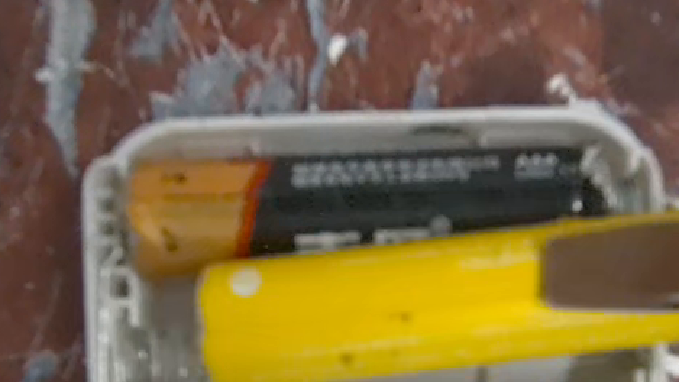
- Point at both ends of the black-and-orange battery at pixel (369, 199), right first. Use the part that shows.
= (606, 178) and (129, 222)
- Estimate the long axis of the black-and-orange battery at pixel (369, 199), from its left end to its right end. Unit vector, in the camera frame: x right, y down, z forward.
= x=1.00, y=-0.09, z=0.03
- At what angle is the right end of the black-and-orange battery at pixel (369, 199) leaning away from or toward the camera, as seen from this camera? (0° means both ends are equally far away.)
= 4° away from the camera.
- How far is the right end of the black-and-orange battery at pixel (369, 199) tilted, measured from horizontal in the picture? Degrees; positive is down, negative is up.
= -5
